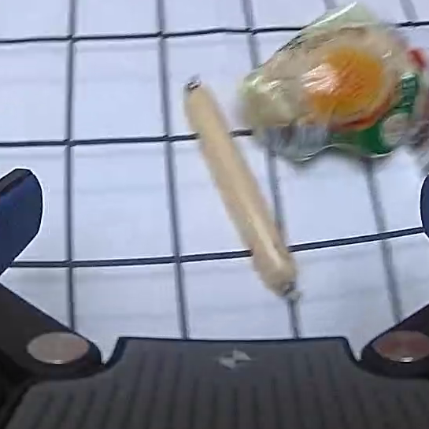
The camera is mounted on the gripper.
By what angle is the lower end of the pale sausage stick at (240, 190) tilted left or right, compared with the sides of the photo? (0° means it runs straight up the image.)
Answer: 25° right
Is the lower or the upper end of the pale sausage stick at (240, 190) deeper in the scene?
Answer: the upper end
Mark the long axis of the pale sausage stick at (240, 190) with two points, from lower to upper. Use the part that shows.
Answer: (291, 297) and (190, 82)
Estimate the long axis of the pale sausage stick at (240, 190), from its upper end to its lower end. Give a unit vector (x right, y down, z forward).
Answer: [0.39, 0.89, -0.25]
